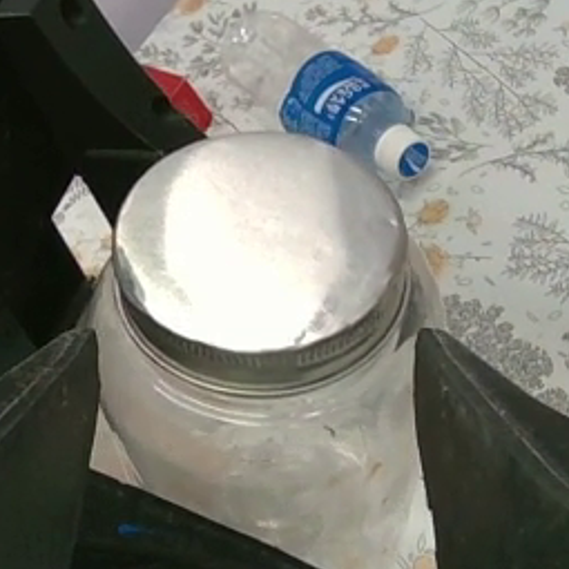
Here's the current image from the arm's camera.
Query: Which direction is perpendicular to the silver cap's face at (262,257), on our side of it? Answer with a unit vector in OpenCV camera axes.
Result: (-0.03, -0.59, -0.81)
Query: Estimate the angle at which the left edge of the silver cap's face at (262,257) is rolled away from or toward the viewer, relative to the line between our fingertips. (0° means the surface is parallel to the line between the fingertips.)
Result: Away by 3 degrees
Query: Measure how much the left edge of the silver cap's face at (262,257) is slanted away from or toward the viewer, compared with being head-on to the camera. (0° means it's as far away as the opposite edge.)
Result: Away by 4 degrees
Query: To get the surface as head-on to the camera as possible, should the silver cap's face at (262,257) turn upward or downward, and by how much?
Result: Turn it down by 38 degrees
